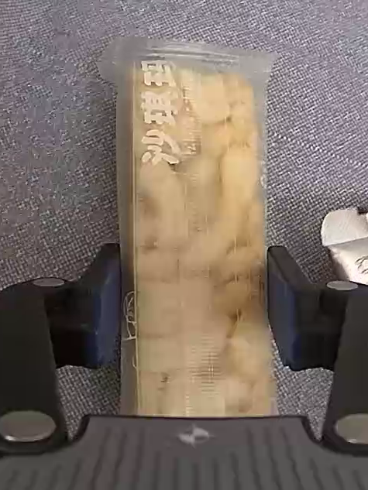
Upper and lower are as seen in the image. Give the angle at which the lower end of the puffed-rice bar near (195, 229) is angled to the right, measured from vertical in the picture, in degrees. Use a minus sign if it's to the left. 1
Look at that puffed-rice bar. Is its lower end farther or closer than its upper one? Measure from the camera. closer
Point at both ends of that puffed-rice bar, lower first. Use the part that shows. (197, 419) and (193, 38)
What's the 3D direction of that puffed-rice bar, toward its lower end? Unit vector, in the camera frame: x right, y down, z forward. [0.00, 0.98, -0.17]
